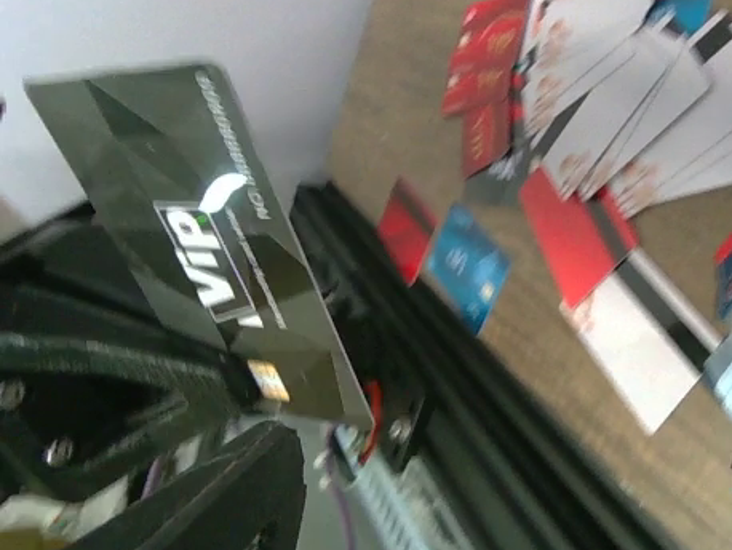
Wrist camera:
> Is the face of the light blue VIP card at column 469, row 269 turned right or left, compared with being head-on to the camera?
Left.
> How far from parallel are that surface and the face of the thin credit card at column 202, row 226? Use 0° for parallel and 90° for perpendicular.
52°.
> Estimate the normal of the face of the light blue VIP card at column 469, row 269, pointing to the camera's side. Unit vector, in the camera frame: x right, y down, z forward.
[-0.91, -0.12, -0.41]
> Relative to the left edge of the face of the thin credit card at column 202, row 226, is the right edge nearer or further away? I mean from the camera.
Nearer.
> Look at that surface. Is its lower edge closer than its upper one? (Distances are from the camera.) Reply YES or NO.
NO
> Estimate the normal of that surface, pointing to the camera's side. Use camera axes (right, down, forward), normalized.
[-0.44, 0.55, -0.71]
